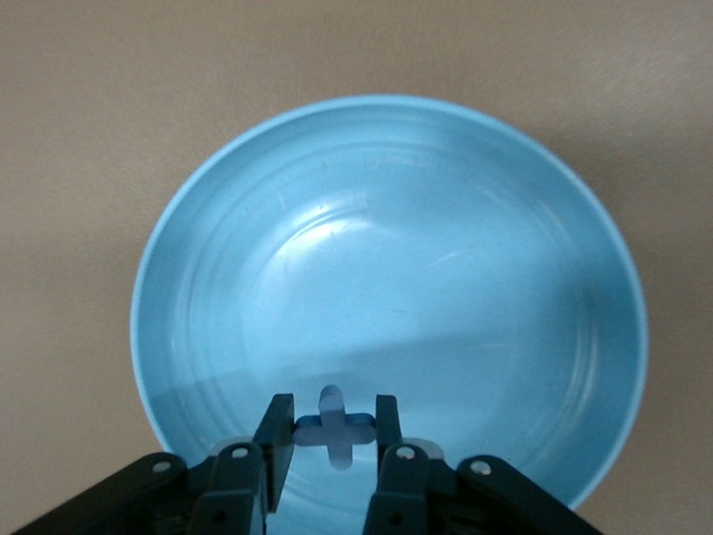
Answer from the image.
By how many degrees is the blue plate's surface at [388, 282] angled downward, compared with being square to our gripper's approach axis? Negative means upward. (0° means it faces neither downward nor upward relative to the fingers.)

8

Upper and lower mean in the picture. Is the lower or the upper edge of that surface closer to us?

upper

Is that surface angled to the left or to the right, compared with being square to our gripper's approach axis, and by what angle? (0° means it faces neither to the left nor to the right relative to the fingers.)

5 degrees left

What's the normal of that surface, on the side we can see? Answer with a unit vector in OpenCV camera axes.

[-0.09, 0.22, -0.97]

